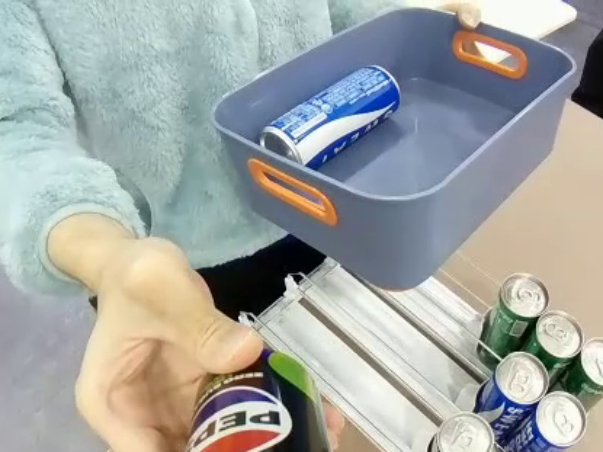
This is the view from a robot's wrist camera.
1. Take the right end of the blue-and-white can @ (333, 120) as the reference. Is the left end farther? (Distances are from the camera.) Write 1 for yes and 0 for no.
0
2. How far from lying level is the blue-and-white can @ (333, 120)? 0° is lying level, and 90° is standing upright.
2°.
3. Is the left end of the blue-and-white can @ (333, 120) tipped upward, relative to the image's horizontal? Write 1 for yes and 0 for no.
0
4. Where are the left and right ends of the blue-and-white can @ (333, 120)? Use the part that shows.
(270, 159) and (397, 83)
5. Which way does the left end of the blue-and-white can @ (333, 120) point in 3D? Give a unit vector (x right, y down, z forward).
(-0.74, 0.53, -0.41)
